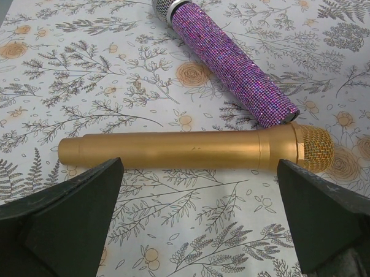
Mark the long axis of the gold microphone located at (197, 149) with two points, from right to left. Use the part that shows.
(333, 146) and (57, 152)
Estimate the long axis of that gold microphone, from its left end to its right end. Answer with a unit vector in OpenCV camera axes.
(0.99, -0.03, -0.12)
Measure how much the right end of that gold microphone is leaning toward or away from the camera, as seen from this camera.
toward by 6 degrees
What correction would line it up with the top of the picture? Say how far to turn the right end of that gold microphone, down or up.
turn it down by 1 degree
